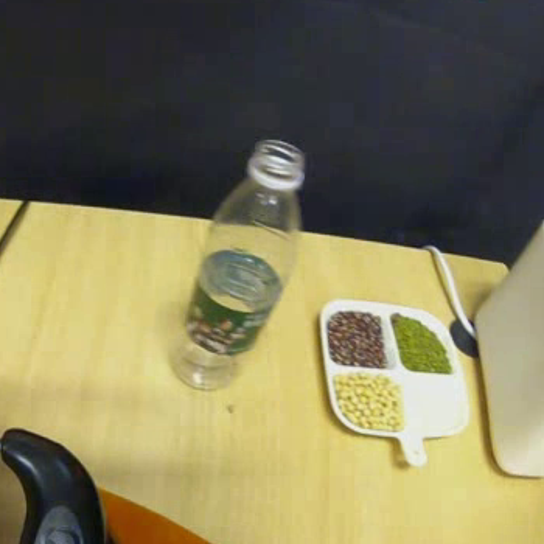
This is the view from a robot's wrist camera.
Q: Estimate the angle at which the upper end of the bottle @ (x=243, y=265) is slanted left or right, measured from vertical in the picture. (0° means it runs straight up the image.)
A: Right by 21°
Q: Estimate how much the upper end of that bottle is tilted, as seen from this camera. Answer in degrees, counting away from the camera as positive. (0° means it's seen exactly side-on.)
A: -33
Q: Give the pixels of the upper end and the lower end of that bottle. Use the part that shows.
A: (x=283, y=142) and (x=189, y=385)
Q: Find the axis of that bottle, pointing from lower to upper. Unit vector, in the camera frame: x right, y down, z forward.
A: x=0.33, y=-0.80, z=-0.50
